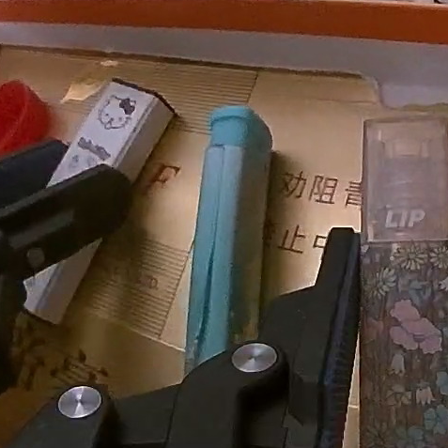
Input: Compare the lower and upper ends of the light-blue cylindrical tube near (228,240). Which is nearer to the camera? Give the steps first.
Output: Ends: lower (220,374); upper (243,105)
Axis, upper to lower (right, down, forward): [-0.11, 0.94, -0.32]
Result: the lower end
